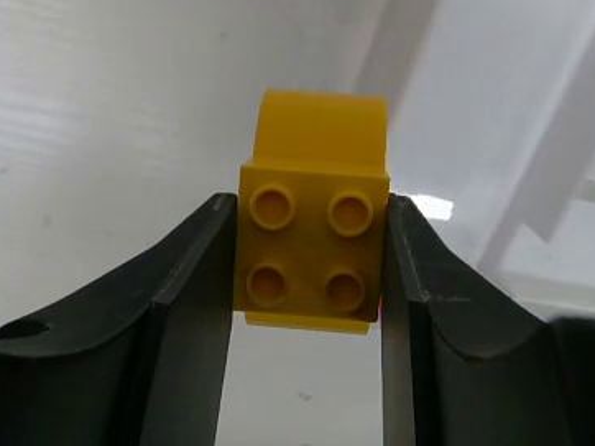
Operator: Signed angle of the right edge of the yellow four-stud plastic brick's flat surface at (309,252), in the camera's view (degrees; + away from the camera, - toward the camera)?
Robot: -3
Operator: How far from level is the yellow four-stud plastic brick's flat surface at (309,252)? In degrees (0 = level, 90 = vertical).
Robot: 28°
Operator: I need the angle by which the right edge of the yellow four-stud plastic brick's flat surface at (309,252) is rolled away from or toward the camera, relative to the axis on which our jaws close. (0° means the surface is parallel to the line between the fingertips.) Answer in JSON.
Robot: {"direction": "toward", "degrees": 1}
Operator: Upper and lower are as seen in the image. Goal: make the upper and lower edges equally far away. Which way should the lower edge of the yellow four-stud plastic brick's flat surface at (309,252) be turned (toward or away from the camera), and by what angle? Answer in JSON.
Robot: {"turn": "toward", "degrees": 12}
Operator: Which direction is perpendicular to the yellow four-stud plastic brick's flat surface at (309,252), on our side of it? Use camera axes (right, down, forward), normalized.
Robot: [-0.07, 0.17, -0.98]
